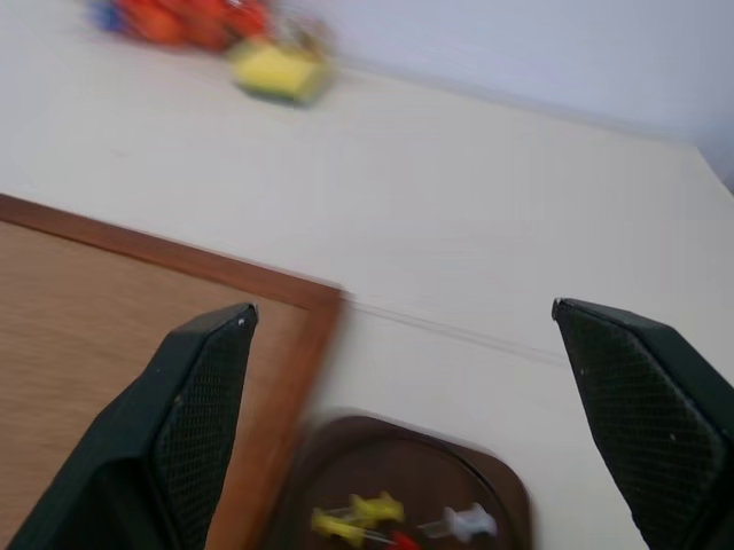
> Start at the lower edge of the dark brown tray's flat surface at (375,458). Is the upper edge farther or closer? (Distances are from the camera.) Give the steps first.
Normal (right, down, forward): x=0.18, y=-0.72, z=-0.66
Result: farther
